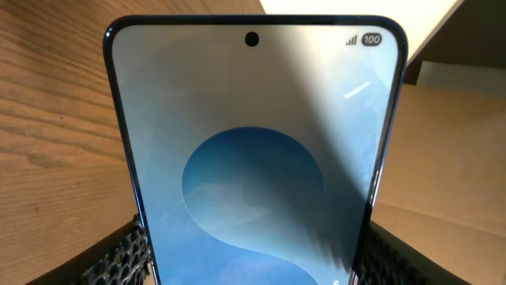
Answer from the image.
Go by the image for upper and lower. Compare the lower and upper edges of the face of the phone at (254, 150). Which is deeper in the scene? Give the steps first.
Normal (right, down, forward): x=-0.05, y=0.37, z=-0.93
Result: lower

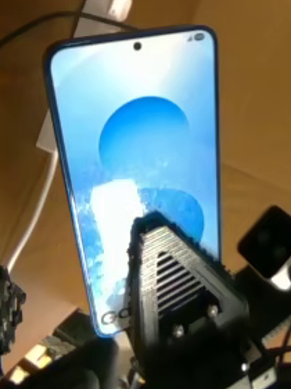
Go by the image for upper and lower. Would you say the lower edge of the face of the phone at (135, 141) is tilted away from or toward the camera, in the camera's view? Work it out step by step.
Normal (right, down, forward): x=0.29, y=0.48, z=-0.82
Result: away

